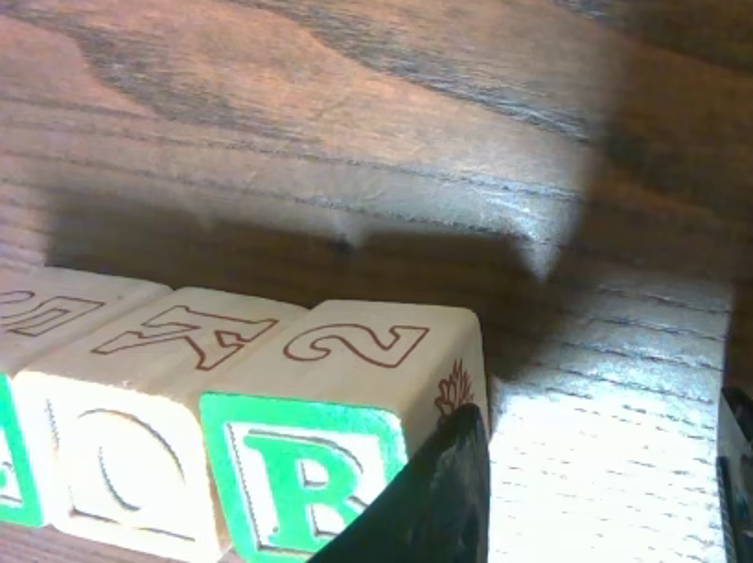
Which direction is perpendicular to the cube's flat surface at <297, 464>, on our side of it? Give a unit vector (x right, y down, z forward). x=-0.42, y=0.37, z=-0.83
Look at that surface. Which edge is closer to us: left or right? the right edge
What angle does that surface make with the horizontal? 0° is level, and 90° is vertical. 3°
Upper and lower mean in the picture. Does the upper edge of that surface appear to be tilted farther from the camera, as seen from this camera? no
